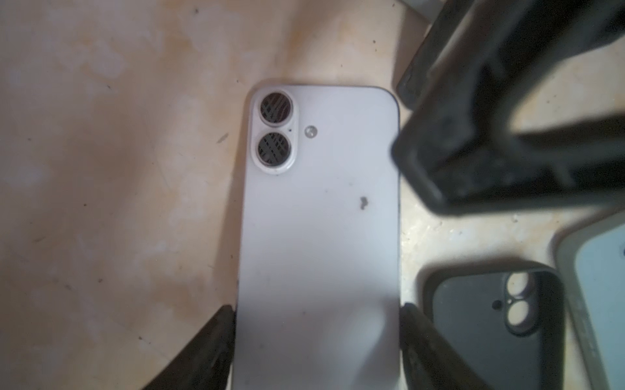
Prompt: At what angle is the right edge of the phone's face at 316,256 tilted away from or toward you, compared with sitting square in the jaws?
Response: 0°

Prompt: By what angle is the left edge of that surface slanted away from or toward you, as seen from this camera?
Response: 1° toward

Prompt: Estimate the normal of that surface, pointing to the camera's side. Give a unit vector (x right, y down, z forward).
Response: x=0.00, y=-0.08, z=-1.00

